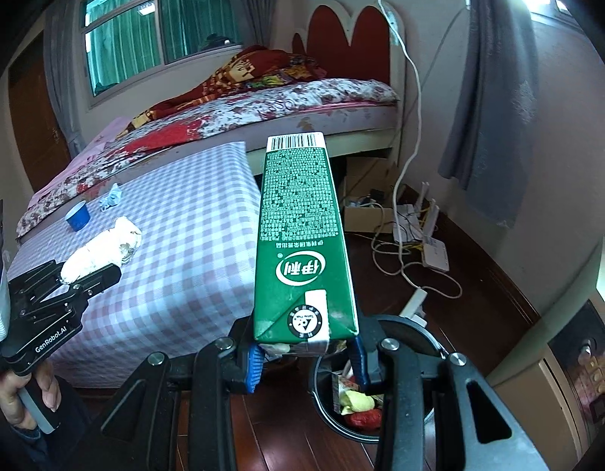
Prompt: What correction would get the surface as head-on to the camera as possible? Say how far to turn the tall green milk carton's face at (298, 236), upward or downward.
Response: Turn it 33° downward.

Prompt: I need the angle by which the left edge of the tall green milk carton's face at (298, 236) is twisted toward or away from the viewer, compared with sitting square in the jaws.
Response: 4° away from the viewer.

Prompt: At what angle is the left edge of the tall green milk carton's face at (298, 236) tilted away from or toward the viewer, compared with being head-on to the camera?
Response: 5° away from the viewer.

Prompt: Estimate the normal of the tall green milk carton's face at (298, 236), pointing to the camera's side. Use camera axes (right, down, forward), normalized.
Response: x=-0.07, y=-0.55, z=-0.84

